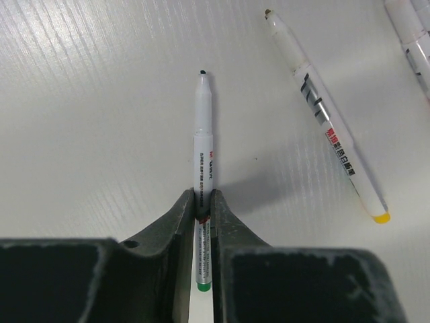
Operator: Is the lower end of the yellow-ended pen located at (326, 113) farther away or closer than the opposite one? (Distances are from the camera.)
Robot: Farther away.
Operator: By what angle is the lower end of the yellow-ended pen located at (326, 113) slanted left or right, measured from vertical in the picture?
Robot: Right by 29 degrees.
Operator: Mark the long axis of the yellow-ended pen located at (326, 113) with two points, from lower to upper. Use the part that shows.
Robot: (385, 222) and (267, 8)
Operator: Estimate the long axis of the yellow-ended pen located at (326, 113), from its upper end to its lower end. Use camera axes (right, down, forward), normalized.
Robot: x=0.57, y=0.78, z=0.25
